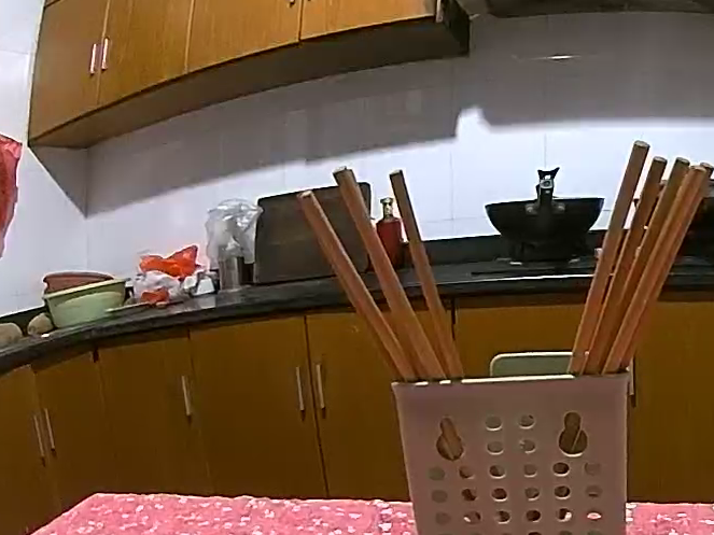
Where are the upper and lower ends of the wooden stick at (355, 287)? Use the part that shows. (301, 192) and (412, 382)
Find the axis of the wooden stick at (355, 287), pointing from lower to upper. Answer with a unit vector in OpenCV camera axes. x=-0.49, y=-0.81, z=-0.31
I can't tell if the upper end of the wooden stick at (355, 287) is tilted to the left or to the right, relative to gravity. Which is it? Left.
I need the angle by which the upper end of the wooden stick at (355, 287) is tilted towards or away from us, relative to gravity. 18° towards.
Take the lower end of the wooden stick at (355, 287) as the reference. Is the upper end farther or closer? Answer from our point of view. Closer.
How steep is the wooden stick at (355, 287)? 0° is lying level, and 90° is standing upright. 59°.
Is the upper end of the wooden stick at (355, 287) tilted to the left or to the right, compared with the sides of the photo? Left.
